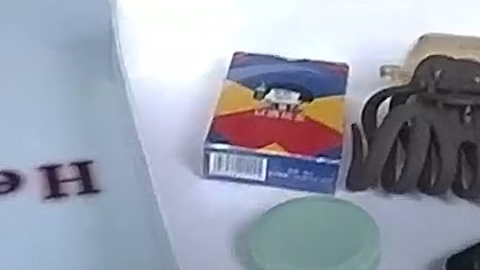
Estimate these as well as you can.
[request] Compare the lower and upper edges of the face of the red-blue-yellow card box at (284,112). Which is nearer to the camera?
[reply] lower
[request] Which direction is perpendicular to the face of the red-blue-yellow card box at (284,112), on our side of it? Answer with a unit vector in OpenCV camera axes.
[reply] x=0.05, y=-0.83, z=-0.55
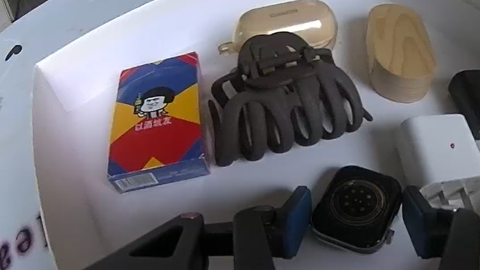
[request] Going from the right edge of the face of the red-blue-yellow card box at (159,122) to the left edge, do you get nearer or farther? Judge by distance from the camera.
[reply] farther
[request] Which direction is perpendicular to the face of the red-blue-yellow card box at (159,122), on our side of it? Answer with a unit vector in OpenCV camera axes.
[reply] x=-0.15, y=-0.60, z=-0.79
